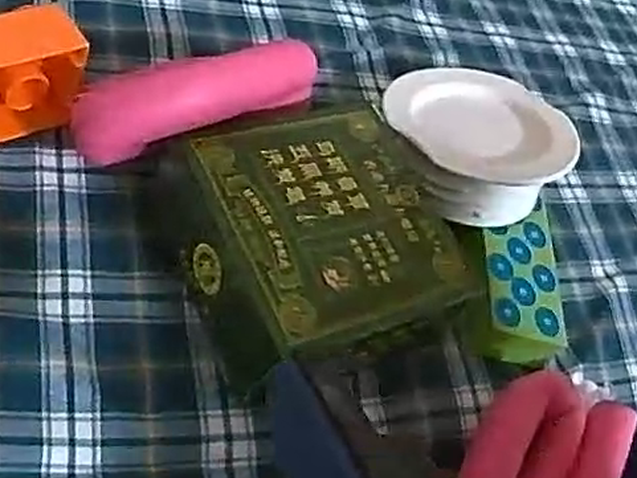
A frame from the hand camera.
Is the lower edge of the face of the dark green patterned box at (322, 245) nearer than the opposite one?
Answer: yep
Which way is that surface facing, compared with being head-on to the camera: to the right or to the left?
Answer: right
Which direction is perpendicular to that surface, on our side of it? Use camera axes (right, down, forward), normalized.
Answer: x=0.40, y=-0.54, z=-0.74
